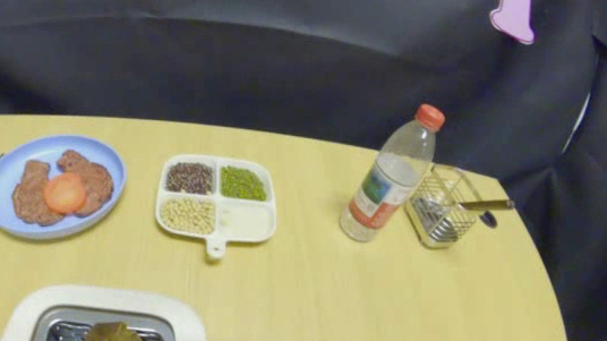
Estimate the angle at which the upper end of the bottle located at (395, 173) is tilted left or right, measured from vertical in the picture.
32 degrees right.
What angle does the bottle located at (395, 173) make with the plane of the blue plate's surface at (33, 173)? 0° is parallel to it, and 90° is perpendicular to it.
81 degrees.
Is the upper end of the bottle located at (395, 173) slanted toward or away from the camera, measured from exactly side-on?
Toward.
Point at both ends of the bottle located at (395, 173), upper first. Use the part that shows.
(433, 106) and (351, 237)
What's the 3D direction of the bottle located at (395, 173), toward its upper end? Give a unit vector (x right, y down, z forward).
(0.37, -0.81, -0.46)
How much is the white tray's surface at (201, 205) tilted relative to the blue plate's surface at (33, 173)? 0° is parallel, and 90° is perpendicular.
1 degree.
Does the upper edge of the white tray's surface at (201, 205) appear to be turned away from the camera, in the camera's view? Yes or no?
Yes.
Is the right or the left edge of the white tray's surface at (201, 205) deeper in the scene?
Right.
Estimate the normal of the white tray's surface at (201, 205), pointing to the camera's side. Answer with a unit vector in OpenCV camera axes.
(0.34, -0.72, -0.60)
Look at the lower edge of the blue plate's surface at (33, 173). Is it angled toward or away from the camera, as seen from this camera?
Toward.
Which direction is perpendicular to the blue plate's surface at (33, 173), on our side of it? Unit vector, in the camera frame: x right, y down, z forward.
(0.32, -0.74, -0.59)
